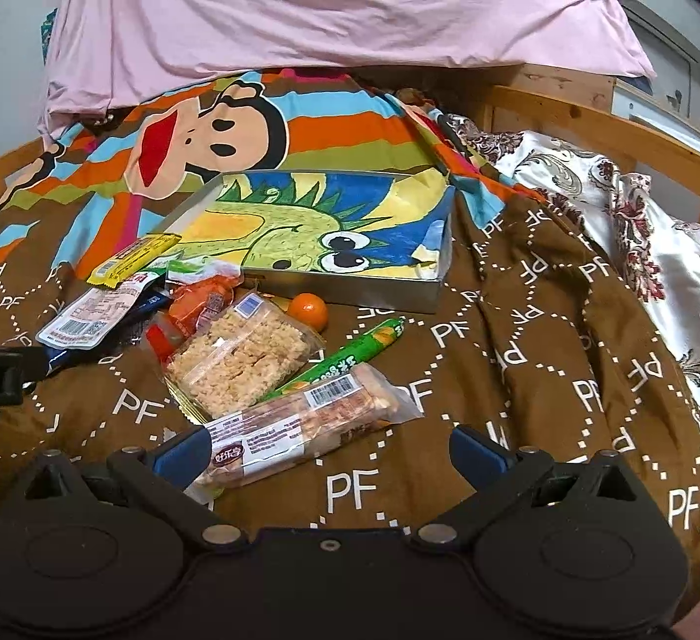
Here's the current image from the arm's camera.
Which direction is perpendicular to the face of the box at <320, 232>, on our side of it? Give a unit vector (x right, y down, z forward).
[-0.05, -0.72, -0.69]

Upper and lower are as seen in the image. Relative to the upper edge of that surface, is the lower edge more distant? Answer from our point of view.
No.

